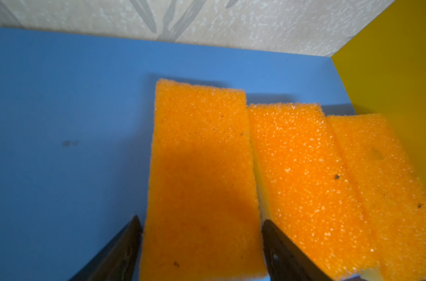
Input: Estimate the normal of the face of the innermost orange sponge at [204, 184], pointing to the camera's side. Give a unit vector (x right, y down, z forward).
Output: (0.27, -0.37, -0.89)
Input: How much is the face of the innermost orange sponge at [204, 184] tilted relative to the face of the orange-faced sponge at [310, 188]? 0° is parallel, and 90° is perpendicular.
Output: 3 degrees
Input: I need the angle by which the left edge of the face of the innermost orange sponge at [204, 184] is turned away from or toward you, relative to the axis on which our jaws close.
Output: toward by 11 degrees
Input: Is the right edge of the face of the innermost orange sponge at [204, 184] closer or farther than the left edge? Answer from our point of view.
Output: farther
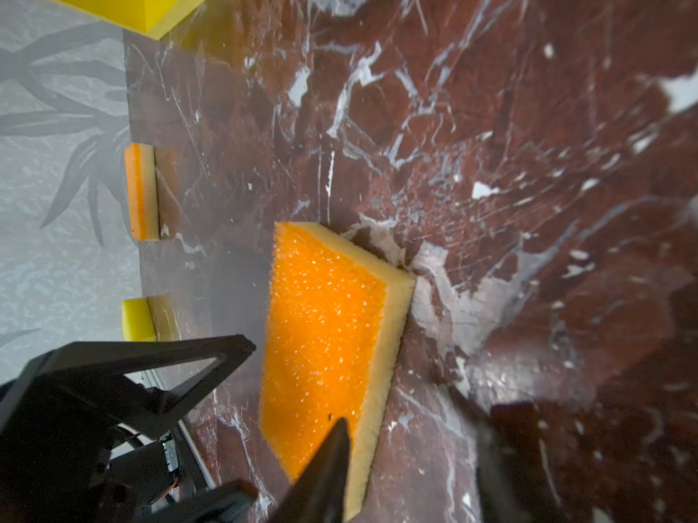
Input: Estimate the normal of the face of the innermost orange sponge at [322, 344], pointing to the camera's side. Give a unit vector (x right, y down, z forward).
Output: (-0.76, 0.07, -0.64)
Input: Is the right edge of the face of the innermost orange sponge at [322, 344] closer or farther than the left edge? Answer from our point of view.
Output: closer
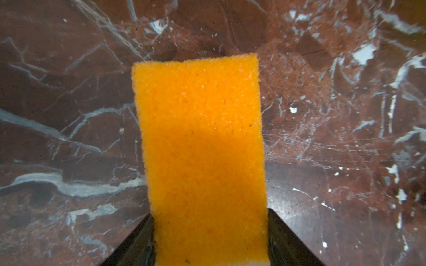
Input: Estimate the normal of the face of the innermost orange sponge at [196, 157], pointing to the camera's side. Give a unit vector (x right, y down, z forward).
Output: (0.11, 0.04, -0.99)
